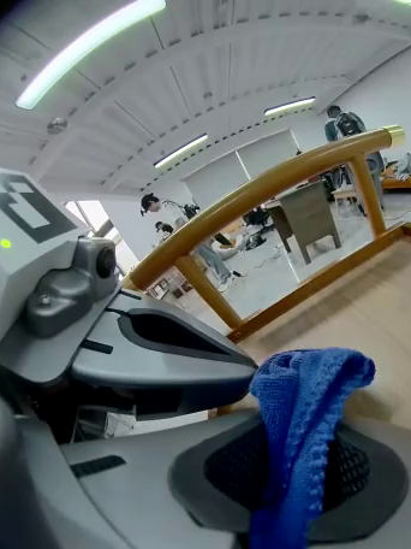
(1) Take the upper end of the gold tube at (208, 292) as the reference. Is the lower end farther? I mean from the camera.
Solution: yes
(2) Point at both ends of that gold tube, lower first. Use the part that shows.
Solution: (237, 326) and (179, 257)
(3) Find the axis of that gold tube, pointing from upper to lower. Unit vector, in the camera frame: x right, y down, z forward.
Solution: (0.62, 0.78, 0.10)
